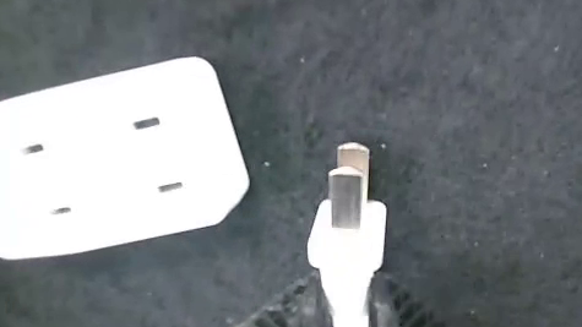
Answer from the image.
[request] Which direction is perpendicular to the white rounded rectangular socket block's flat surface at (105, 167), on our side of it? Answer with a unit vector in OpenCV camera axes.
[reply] x=-0.16, y=0.24, z=-0.96
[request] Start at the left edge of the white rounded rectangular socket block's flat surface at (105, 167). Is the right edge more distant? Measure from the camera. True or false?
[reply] false
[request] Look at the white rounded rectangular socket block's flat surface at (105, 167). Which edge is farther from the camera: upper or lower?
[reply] lower
